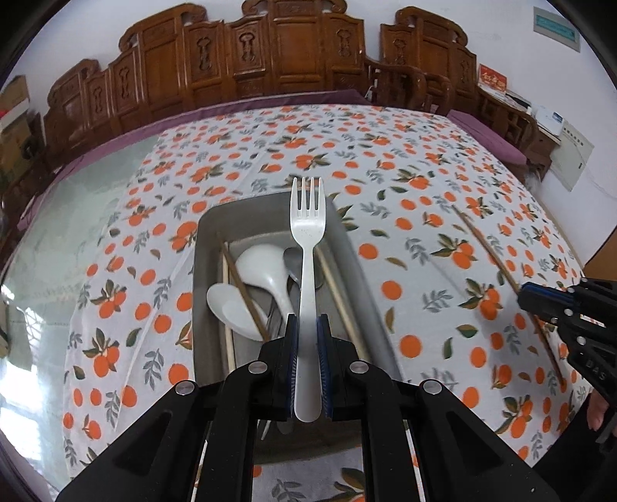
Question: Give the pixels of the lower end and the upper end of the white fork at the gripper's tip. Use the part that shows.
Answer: (307,422) and (308,178)

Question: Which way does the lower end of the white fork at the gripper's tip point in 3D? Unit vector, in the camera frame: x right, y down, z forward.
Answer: (0.00, 0.83, -0.55)

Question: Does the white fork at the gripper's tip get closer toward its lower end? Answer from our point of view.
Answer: Yes.

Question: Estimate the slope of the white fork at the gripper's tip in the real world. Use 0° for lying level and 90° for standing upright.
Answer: 5°.

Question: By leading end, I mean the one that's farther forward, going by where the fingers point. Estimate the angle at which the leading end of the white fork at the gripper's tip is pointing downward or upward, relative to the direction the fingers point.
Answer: Up by 44°.

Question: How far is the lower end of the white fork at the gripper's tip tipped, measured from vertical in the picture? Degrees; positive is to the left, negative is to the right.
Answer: 0

